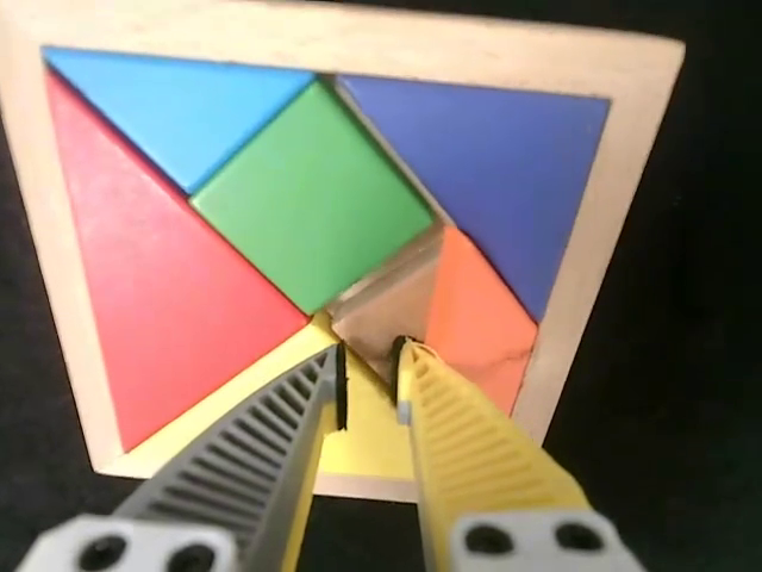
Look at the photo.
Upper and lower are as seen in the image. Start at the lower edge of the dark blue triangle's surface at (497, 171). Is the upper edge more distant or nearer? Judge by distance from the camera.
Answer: nearer
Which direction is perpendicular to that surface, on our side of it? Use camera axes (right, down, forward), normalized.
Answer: x=-0.04, y=0.48, z=-0.87
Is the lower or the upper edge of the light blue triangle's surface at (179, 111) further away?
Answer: lower
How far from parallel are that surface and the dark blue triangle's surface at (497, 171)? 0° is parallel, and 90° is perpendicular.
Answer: 1°
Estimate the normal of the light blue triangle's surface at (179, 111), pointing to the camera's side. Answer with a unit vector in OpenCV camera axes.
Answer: x=-0.04, y=0.48, z=-0.88
